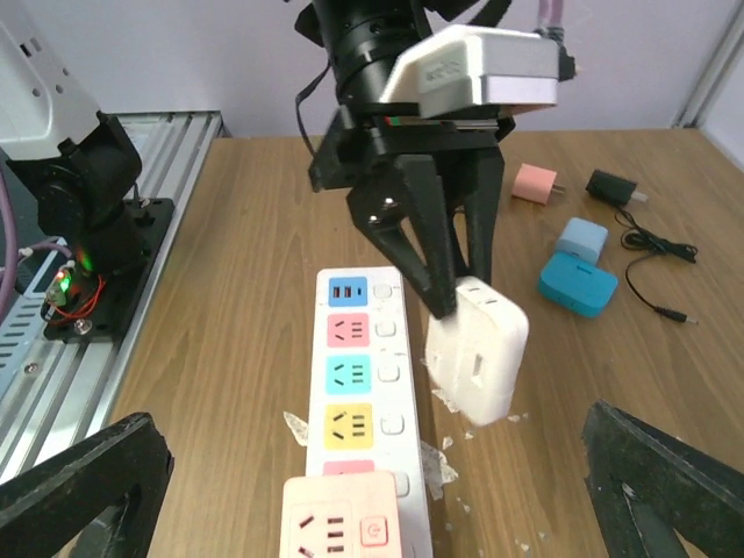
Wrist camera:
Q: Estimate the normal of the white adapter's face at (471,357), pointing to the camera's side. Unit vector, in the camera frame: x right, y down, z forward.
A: [-0.88, 0.17, -0.44]
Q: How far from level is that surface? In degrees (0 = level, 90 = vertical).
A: 78 degrees
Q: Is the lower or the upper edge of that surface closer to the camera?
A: upper
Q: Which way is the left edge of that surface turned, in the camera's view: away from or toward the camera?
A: away
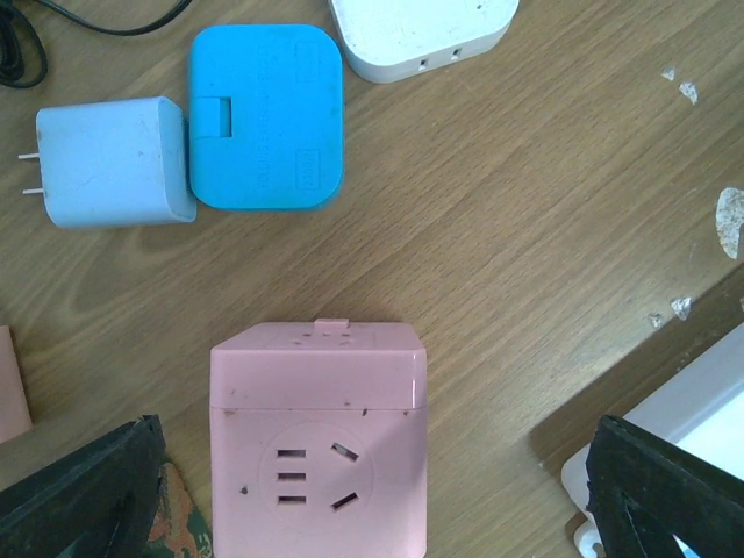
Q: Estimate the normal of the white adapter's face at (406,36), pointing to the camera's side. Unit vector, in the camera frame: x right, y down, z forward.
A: [0.02, 0.08, -1.00]
